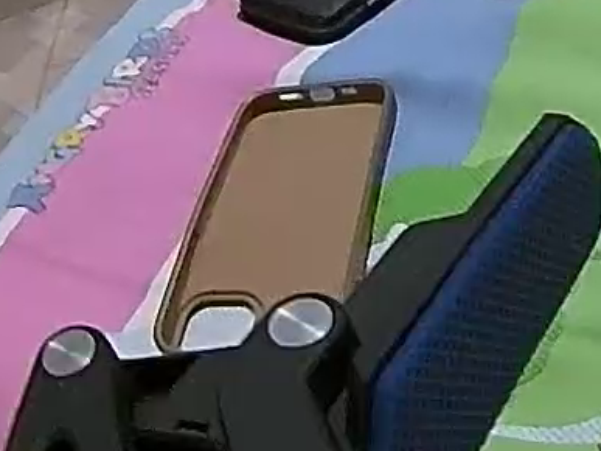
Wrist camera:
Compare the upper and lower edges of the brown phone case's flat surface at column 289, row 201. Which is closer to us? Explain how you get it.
Normal (right, down, forward): (-0.36, -0.71, -0.60)
Result: lower

